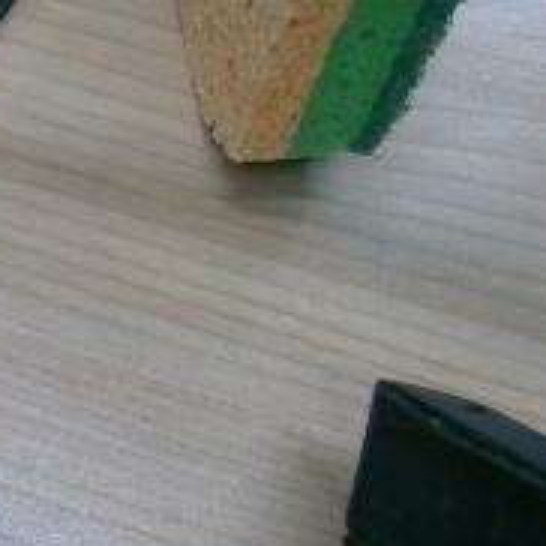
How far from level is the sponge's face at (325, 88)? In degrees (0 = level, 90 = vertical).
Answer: 77°
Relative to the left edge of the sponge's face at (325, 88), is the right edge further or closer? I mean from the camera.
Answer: Further
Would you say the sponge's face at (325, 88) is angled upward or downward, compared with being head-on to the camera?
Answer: Down
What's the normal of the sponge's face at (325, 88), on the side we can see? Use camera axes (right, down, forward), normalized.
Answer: [0.25, 0.68, -0.69]
